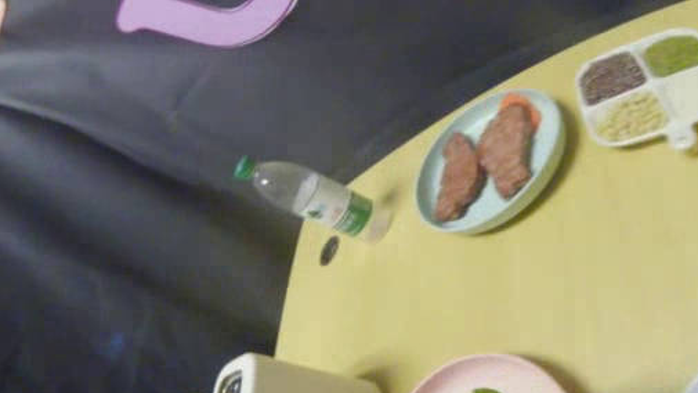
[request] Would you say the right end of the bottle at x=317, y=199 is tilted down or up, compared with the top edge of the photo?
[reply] Down
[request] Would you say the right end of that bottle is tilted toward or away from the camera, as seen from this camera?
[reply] Away
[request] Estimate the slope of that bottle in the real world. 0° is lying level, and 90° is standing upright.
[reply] 81°
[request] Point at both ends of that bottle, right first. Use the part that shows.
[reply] x=383, y=230 and x=251, y=170
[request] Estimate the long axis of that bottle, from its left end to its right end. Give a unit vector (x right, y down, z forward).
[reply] (0.85, 0.47, 0.22)
